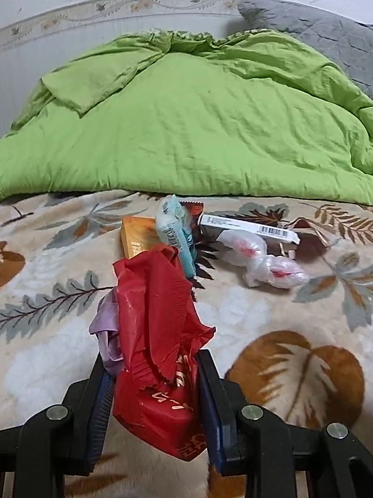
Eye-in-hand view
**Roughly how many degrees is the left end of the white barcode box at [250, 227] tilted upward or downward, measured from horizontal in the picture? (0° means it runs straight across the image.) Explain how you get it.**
Ends: left [199, 218]; right [300, 239]
Result: Upward by 12 deg

